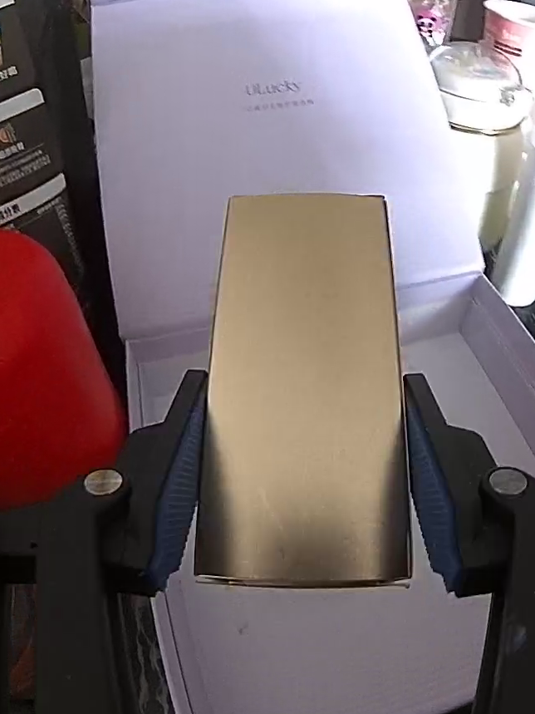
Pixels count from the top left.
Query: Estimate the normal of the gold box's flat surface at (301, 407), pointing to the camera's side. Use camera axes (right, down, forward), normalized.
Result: x=-0.05, y=-0.33, z=-0.94
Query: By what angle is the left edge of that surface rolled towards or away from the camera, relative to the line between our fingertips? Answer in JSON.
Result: {"direction": "away", "degrees": 1}
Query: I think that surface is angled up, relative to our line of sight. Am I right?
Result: Yes
